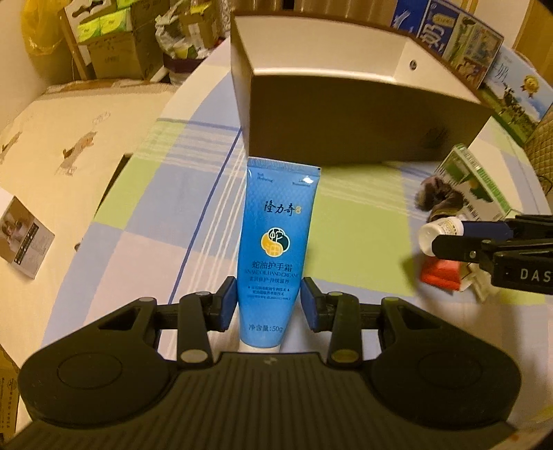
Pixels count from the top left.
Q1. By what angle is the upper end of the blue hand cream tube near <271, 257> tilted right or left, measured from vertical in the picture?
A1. Right by 8°

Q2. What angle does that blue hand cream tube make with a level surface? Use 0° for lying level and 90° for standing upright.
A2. 31°

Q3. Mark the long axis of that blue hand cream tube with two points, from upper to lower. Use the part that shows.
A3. <284, 160> and <258, 353>

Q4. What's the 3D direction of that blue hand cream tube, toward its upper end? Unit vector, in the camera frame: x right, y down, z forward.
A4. (0.13, -0.99, 0.00)

